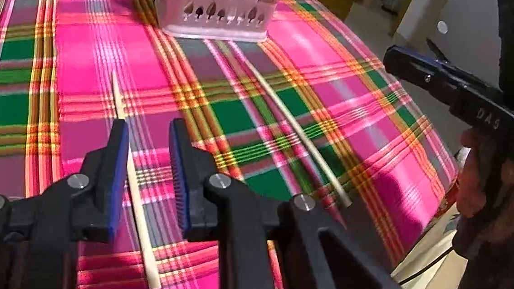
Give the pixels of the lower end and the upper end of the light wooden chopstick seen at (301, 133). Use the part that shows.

(349, 206) and (246, 61)

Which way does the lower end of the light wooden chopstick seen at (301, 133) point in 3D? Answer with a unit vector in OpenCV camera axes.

(0.52, 0.80, -0.30)

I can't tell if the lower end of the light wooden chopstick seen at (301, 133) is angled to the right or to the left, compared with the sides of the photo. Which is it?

Right

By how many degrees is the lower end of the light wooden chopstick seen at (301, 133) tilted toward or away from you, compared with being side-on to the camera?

Toward by 15 deg

